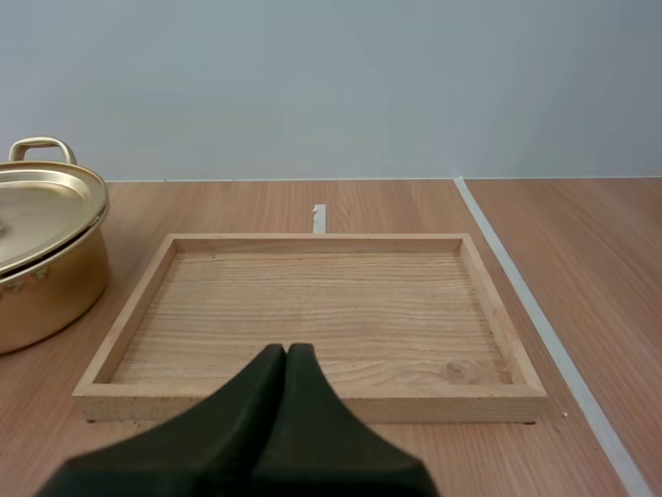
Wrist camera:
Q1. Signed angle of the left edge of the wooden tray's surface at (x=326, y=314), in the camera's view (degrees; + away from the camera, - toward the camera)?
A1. 1

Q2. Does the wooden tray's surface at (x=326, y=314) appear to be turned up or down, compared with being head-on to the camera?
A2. up

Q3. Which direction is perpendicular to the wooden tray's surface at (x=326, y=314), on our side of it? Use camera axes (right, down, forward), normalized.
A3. x=-0.01, y=-0.81, z=-0.59

